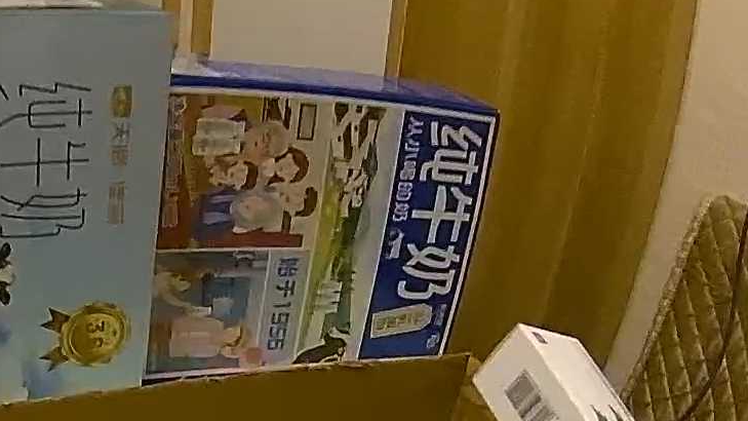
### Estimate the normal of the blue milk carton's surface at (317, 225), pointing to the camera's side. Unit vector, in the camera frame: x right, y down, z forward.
[0.50, 0.33, -0.80]

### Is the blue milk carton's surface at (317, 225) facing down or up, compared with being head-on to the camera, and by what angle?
23 deg down.

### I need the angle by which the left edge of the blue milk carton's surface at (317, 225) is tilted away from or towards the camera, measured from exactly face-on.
28 deg towards.

